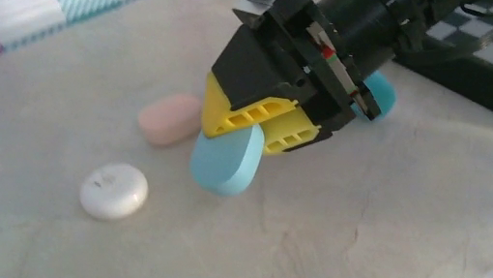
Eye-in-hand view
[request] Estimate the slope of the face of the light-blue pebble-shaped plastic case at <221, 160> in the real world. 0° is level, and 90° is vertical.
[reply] 32°
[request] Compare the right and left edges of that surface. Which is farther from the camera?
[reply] left
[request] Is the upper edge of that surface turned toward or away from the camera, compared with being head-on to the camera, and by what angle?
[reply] away by 24°
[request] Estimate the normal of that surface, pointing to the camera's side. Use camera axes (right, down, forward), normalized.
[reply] x=-0.48, y=-0.39, z=-0.79
